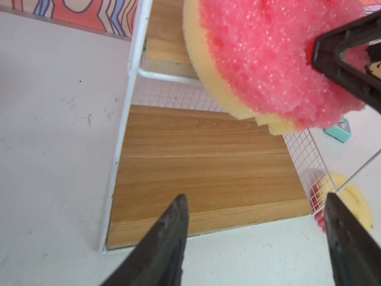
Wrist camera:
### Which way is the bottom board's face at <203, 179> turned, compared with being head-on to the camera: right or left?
right

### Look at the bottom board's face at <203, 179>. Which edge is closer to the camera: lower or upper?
lower

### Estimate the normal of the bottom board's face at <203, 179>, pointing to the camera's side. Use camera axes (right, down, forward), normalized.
x=0.24, y=-0.56, z=-0.79

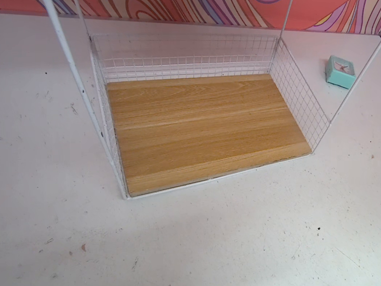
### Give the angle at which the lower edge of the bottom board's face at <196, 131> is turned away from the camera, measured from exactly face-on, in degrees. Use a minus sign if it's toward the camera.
-41

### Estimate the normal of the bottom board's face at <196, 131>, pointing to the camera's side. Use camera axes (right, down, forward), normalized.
x=0.02, y=-0.63, z=-0.78

